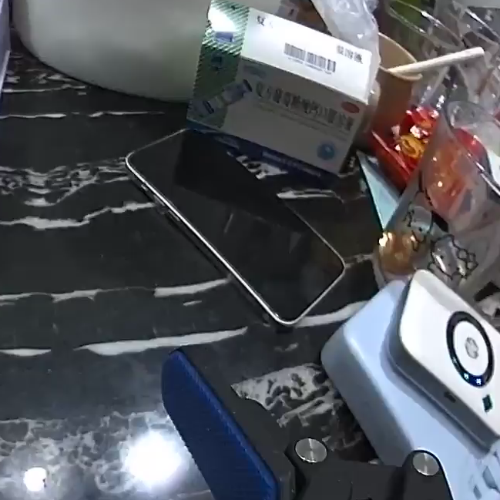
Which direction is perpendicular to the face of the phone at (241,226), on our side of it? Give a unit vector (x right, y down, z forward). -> (0.36, -0.61, -0.71)
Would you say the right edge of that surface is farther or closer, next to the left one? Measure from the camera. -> Farther.
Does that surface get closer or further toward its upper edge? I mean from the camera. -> Further.
